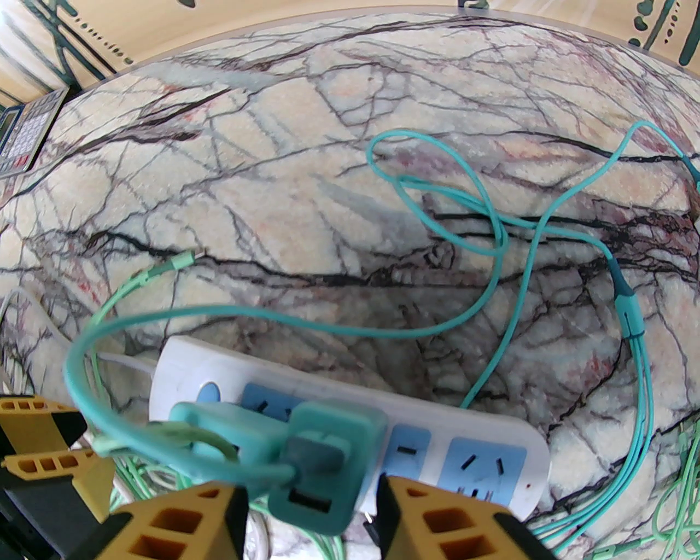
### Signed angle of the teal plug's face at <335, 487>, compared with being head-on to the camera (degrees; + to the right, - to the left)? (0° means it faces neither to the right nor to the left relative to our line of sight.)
-9

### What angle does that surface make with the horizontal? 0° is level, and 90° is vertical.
3°

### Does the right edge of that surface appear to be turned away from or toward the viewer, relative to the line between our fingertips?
toward

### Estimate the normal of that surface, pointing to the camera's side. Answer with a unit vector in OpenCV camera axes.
[-0.12, -0.26, -0.96]

